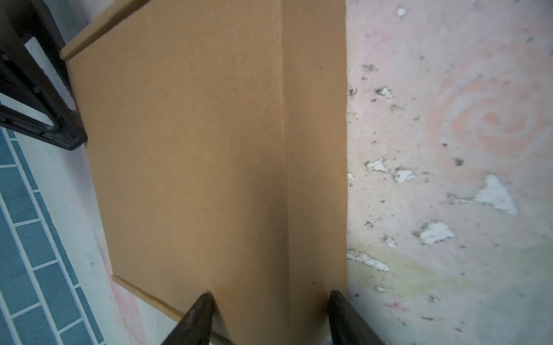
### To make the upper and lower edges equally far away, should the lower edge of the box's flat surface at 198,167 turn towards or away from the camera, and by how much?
Turn it towards the camera by 7°.

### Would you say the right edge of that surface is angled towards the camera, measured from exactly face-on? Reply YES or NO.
YES

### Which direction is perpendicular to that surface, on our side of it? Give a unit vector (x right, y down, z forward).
x=-0.48, y=0.09, z=-0.87

